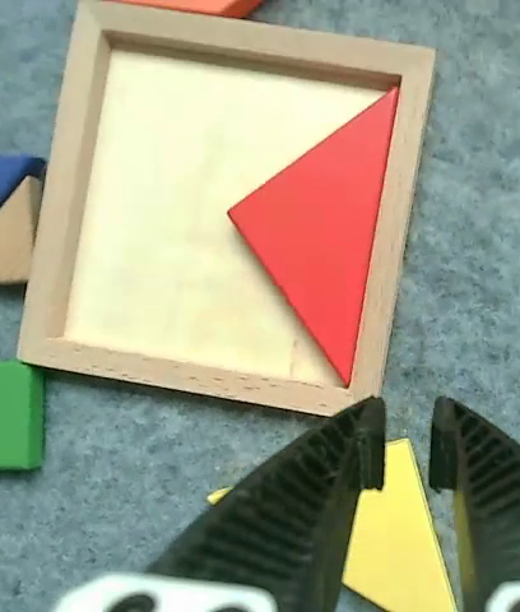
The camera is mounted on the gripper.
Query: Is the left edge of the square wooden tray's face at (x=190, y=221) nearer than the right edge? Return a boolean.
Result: false
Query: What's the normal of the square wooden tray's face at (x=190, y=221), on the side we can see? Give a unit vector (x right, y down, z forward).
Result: [-0.32, -0.03, -0.95]
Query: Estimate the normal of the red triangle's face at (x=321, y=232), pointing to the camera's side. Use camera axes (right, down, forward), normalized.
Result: [-0.30, -0.04, -0.95]
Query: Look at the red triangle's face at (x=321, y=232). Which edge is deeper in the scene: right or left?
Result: left
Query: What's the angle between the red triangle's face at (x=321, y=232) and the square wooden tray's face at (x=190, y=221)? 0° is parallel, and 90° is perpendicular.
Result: 1°
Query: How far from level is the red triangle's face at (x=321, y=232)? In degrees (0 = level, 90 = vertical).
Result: 1°
